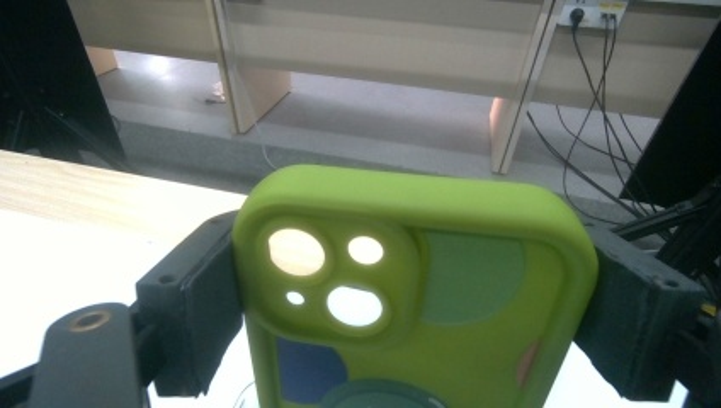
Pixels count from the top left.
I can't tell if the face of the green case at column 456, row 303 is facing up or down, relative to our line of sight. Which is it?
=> Down
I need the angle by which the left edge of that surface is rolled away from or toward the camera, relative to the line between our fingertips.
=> 6 deg away from the camera
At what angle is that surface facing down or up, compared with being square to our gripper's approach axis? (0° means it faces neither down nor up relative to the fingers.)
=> 3 deg down
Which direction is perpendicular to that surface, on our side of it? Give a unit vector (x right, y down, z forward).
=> x=-0.10, y=0.35, z=-0.93
